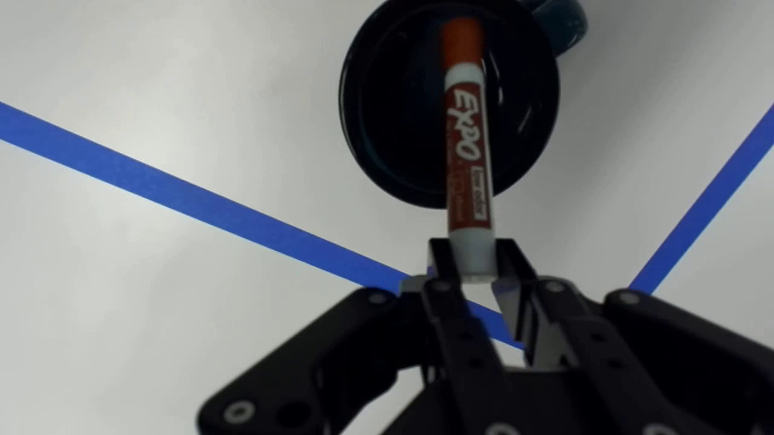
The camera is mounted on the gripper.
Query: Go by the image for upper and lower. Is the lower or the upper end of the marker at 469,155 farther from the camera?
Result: upper
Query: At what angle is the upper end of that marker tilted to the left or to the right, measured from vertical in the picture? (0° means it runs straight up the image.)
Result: 3 degrees left
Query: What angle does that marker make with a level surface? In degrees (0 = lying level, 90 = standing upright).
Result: 45 degrees
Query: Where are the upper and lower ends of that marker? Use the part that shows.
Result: 462,17 and 474,282
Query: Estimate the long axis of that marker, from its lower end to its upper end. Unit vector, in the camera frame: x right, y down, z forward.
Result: [0.03, -0.93, 0.36]
